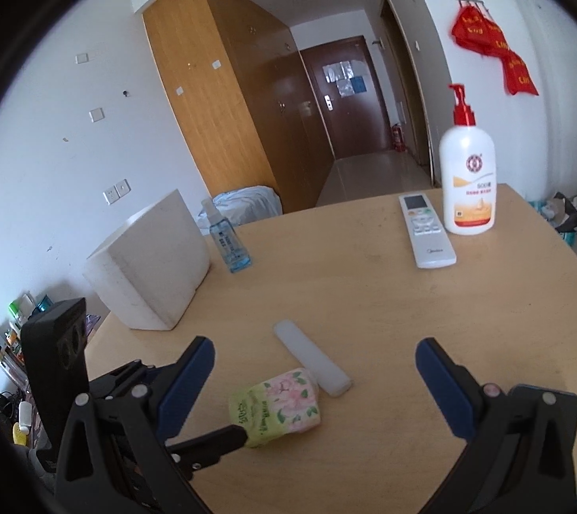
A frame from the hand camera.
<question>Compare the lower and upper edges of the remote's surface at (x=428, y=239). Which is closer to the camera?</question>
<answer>lower</answer>
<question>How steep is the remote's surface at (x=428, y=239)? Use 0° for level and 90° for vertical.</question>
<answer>2°</answer>
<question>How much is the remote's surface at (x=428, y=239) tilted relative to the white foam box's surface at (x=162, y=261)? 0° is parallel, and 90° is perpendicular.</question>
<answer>89°</answer>
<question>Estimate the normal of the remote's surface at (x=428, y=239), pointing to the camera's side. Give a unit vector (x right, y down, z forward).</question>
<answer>x=-0.37, y=-0.76, z=-0.53</answer>
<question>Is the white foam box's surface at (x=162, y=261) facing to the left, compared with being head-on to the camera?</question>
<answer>no</answer>
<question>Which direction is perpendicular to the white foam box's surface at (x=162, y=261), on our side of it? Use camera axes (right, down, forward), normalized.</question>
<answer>x=0.91, y=-0.13, z=-0.40</answer>
